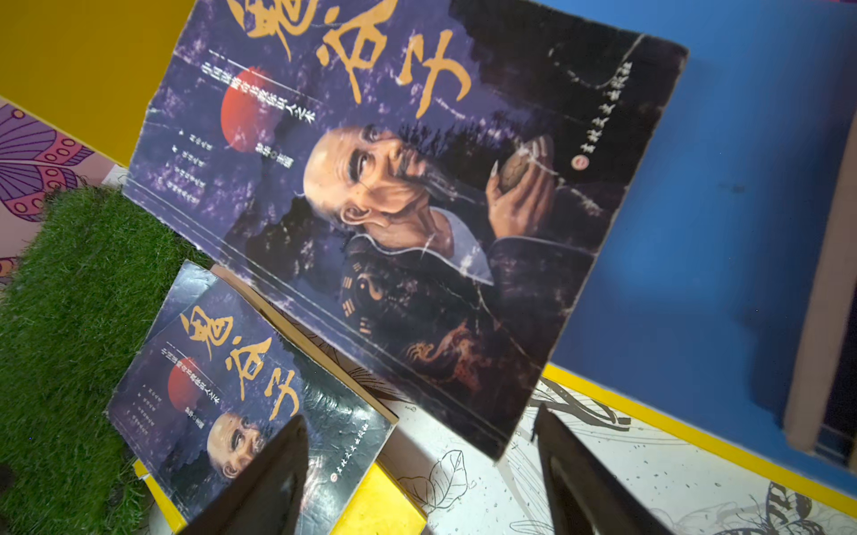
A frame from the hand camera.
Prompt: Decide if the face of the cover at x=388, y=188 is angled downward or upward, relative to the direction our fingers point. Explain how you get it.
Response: Normal (right, down, forward): x=-0.22, y=-0.13, z=-0.97
Fingers: x=-0.03, y=-0.47, z=0.88
Result: up

